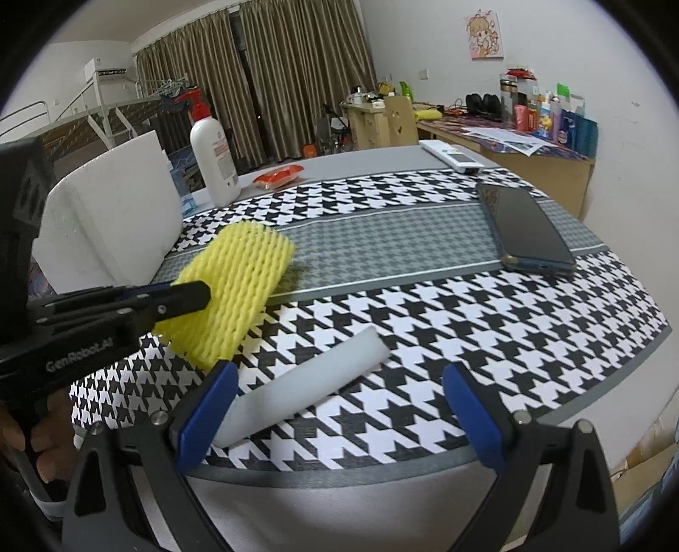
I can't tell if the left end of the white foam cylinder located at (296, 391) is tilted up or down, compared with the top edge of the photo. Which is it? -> down
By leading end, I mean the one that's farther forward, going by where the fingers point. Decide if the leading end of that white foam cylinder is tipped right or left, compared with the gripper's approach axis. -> right
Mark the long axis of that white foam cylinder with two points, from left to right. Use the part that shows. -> (209, 437) and (381, 337)
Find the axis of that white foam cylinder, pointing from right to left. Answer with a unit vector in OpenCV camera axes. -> [-0.83, 0.45, -0.31]
